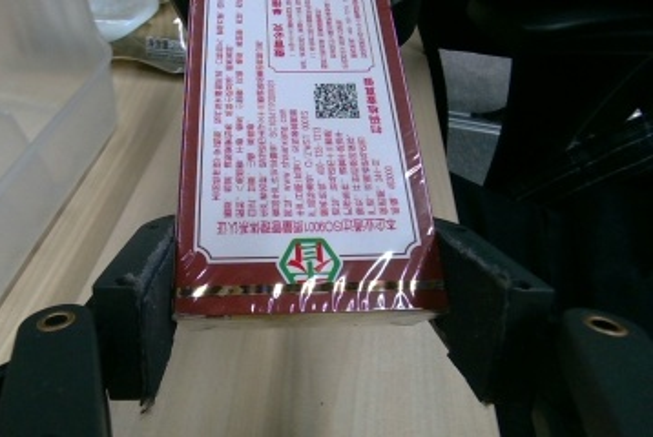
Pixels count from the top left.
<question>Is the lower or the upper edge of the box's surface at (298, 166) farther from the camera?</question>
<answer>The upper edge.</answer>
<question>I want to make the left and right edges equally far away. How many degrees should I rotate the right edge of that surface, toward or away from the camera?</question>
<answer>Turn it toward the camera by 6°.</answer>
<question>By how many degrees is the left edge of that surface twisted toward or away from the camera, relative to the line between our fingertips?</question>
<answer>Toward the camera by 1°.</answer>
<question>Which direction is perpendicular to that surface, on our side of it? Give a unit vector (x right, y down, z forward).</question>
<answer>(0.16, -0.35, -0.92)</answer>
